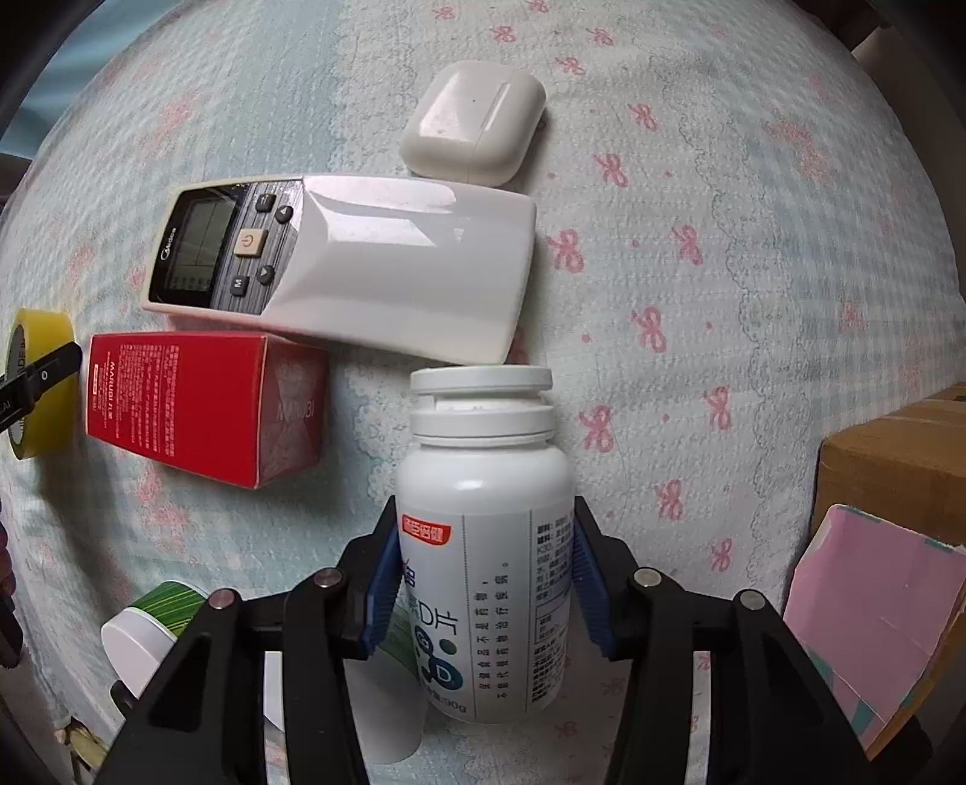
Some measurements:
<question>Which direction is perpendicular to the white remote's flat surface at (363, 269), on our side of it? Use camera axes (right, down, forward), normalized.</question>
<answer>(0.00, 0.06, -1.00)</answer>
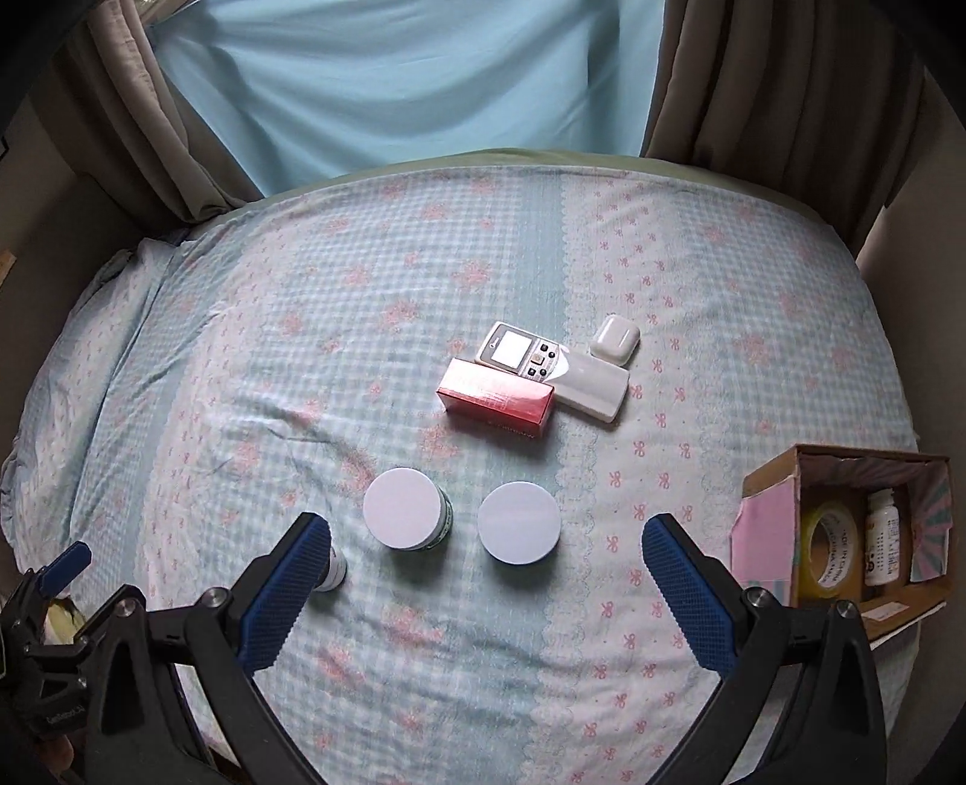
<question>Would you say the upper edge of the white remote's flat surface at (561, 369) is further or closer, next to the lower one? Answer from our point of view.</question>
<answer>Further</answer>
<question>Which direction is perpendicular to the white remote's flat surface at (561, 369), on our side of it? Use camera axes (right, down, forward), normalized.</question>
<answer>(-0.16, -0.41, -0.90)</answer>
